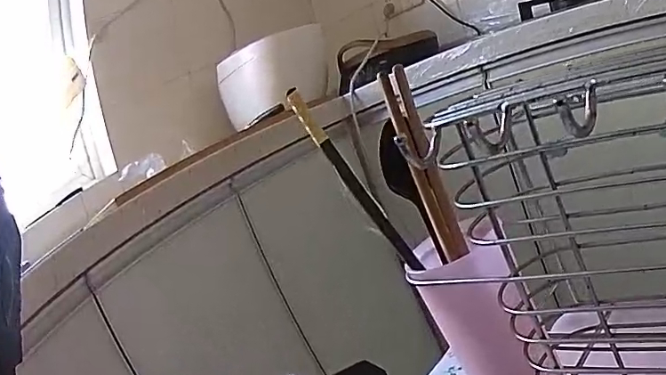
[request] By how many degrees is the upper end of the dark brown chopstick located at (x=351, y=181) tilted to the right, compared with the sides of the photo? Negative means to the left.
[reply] -37
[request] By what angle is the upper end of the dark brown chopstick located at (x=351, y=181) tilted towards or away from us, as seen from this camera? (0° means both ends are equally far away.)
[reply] 2 degrees towards
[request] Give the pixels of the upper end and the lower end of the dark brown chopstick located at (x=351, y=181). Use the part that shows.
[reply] (x=288, y=90) and (x=421, y=270)
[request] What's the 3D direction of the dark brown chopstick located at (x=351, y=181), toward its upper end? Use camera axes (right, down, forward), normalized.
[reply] [-0.64, -0.77, -0.03]
